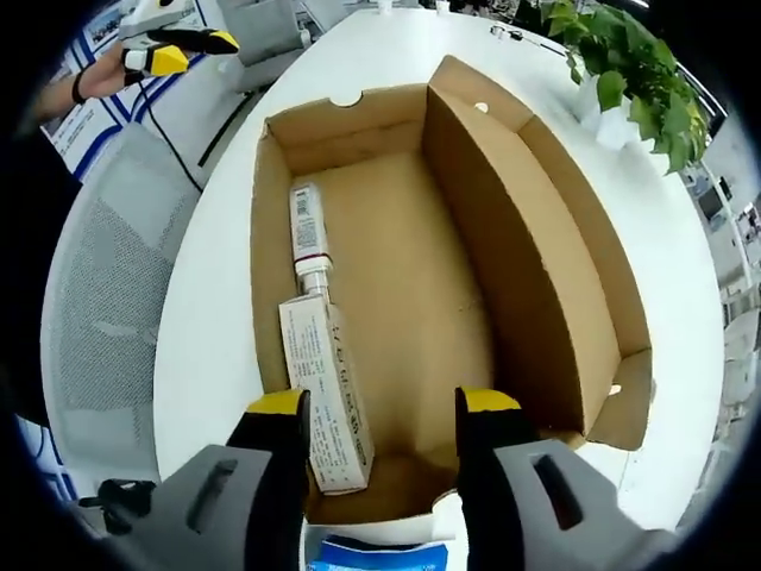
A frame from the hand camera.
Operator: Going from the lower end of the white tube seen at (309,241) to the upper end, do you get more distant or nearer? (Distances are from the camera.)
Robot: more distant
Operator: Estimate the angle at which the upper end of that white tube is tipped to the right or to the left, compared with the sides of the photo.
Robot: 5 deg left
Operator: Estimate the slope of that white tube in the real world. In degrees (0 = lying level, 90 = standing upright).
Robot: 3 deg
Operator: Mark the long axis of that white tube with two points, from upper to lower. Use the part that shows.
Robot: (305,184) and (315,298)
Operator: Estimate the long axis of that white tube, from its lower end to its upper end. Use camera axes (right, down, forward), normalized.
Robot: x=-0.20, y=-0.94, z=0.28
